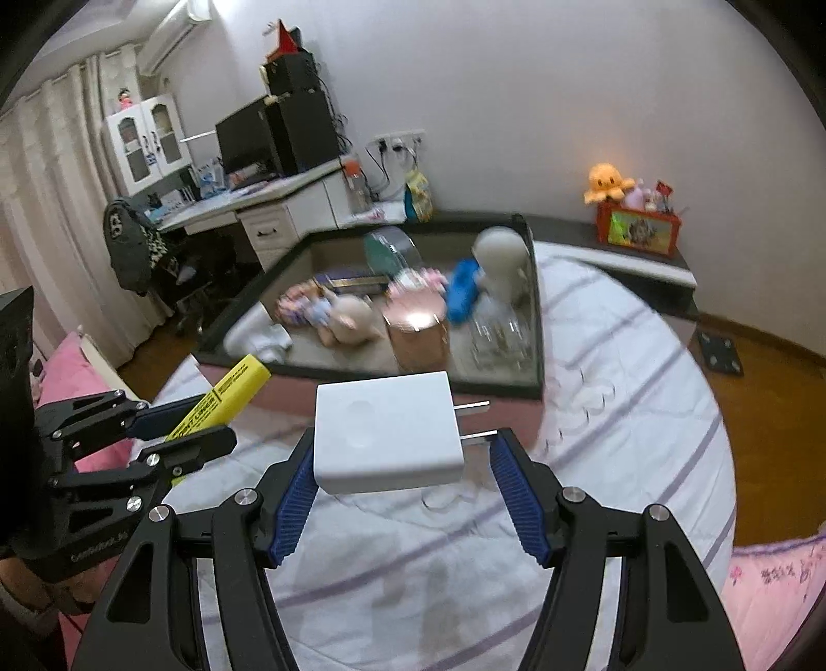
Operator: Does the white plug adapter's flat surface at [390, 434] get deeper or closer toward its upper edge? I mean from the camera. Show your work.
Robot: Normal (right, down, forward): [-0.03, -0.68, -0.74]
Result: Deeper.
